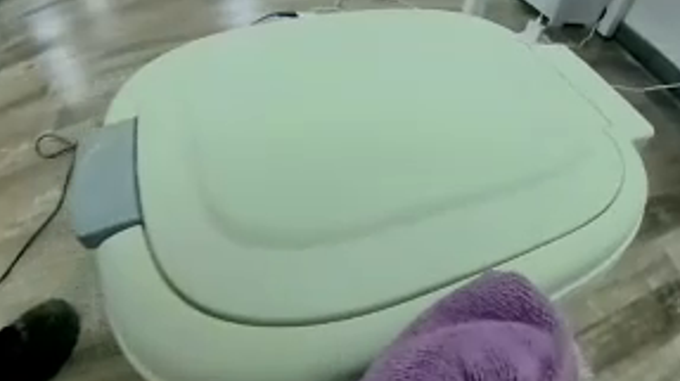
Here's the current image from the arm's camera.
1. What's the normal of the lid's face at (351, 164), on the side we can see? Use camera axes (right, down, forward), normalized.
[0.03, -0.63, -0.78]
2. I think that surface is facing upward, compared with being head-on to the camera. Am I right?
yes
